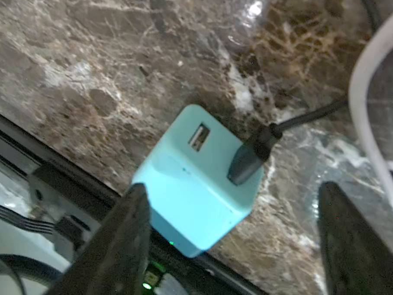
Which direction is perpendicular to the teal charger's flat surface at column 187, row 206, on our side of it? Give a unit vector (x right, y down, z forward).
x=-0.39, y=0.54, z=-0.74
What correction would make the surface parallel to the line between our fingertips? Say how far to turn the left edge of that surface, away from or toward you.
turn it toward me by 18°
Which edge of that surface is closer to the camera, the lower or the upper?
the upper edge
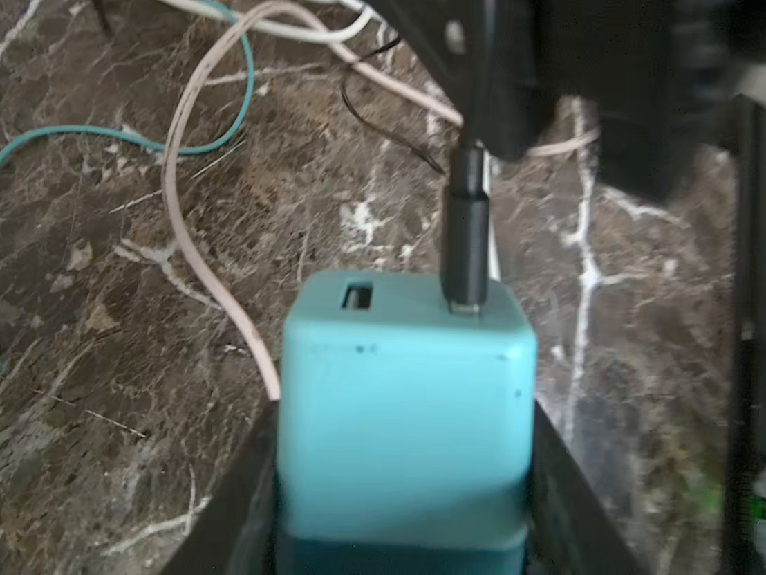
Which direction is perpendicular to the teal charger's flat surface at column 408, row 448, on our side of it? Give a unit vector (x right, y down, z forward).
x=-0.03, y=0.33, z=-0.94
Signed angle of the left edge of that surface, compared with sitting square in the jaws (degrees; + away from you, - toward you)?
1
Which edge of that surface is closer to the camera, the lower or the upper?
the upper edge
